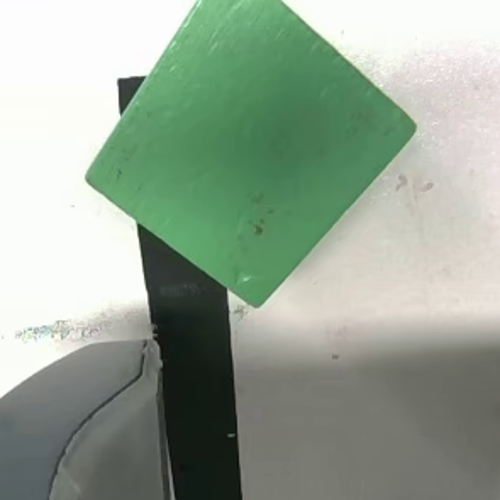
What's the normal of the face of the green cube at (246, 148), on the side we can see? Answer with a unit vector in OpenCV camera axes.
x=0.01, y=0.30, z=-0.95
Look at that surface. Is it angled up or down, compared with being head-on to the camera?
down
